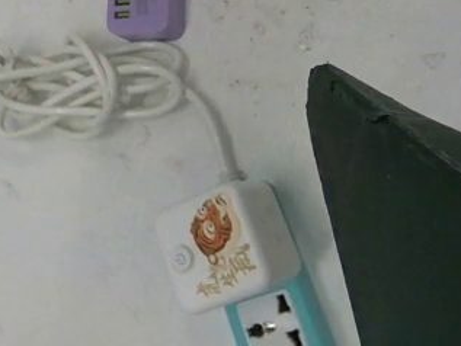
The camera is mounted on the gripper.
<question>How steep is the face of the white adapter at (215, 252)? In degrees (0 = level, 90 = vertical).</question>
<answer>3°</answer>
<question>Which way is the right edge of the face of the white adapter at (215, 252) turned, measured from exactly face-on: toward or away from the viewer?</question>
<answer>toward</answer>
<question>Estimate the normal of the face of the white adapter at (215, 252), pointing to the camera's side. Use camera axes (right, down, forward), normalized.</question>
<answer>(-0.36, 0.00, -0.93)</answer>
